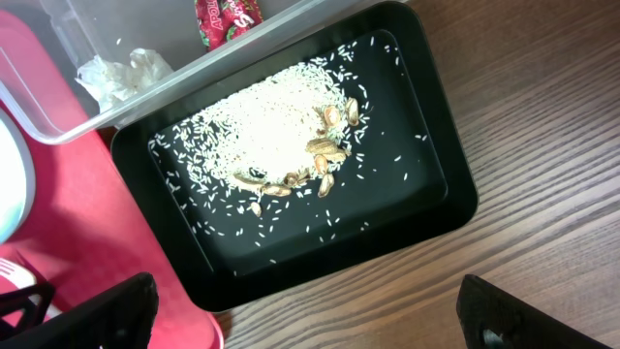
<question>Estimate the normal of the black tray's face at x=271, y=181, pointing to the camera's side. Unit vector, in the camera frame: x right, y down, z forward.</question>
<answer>x=-0.06, y=0.23, z=-0.97</answer>
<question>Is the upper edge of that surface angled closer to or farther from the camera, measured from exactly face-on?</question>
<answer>closer to the camera</answer>
